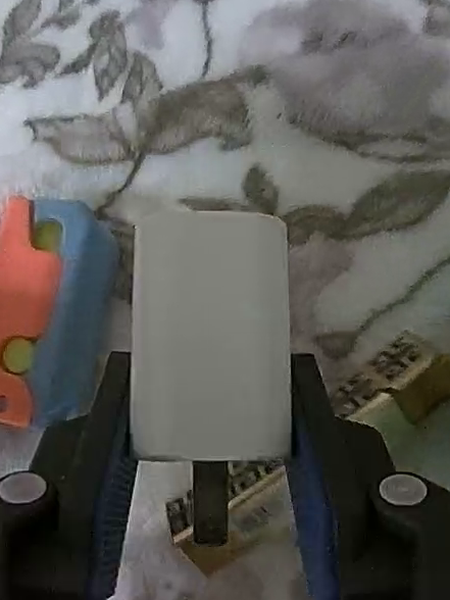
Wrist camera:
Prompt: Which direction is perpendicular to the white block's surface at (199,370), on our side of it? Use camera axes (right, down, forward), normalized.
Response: x=0.09, y=-0.24, z=-0.97

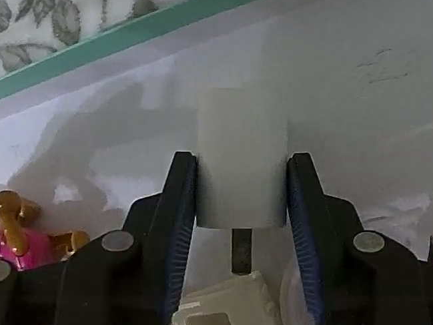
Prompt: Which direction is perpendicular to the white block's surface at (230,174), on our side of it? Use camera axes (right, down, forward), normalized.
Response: x=-0.25, y=-0.01, z=-0.97

